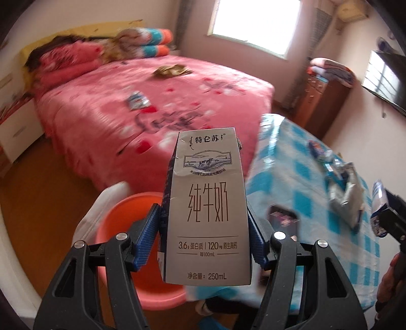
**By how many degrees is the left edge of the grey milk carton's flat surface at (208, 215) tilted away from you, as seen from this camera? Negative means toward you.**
4

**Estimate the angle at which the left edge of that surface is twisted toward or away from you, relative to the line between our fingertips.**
8° away

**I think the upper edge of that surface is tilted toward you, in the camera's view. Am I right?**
no

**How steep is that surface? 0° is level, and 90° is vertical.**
19°

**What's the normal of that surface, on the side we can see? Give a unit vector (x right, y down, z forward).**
(-0.11, -0.54, -0.83)

